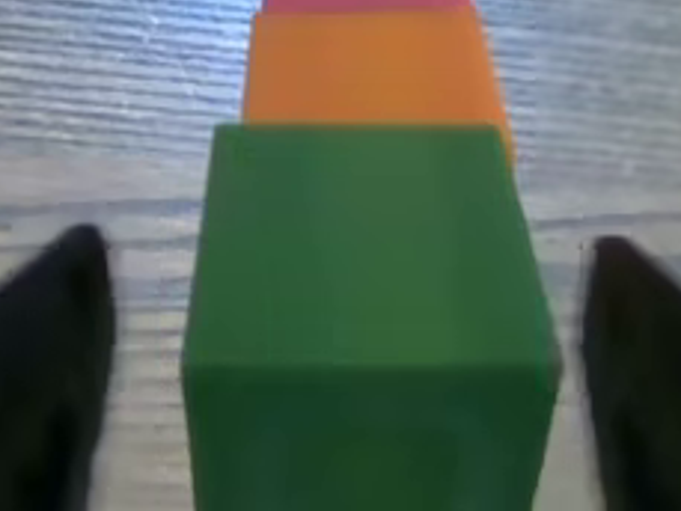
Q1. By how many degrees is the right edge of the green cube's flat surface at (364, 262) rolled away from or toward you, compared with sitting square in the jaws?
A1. away from me by 3°

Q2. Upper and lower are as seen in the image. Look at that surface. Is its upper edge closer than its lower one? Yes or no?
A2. no

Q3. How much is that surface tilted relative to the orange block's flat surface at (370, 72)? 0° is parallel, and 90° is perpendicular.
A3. 1°

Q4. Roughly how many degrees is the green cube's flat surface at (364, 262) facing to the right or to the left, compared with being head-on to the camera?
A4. to the right by 3°

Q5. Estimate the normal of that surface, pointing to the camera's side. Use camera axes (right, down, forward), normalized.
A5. [0.02, -0.73, -0.69]

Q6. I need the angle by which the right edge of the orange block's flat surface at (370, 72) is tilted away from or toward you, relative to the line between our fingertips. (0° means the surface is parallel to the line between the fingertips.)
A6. away from me by 2°

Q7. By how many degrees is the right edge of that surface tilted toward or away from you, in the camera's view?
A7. away from me by 1°

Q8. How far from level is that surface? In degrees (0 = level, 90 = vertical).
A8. 90°

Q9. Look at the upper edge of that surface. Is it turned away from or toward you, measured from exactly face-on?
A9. away from me

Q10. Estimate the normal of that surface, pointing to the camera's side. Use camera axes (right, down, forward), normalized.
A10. [-0.01, -0.72, -0.69]

